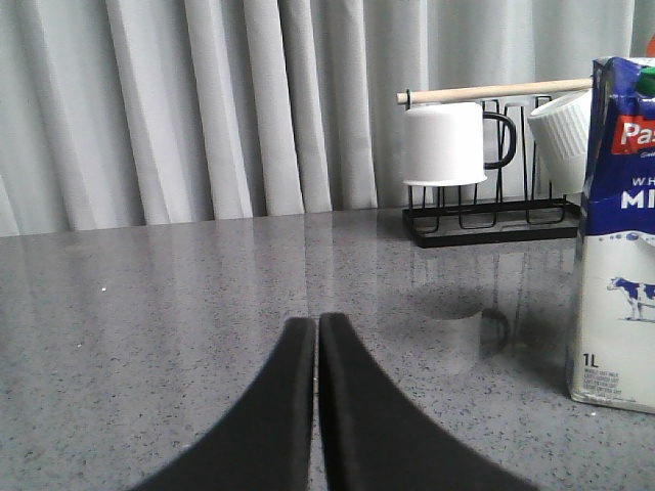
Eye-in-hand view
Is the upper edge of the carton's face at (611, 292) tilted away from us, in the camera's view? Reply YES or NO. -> NO
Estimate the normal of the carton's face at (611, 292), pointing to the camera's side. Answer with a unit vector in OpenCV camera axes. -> [-0.35, 0.29, -0.89]
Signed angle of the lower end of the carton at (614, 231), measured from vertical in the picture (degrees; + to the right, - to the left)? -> -3
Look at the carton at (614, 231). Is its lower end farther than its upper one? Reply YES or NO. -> YES
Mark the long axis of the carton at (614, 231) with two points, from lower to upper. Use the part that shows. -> (606, 406) and (622, 56)
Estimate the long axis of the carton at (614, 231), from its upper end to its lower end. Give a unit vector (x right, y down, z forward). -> [0.09, 0.95, 0.28]
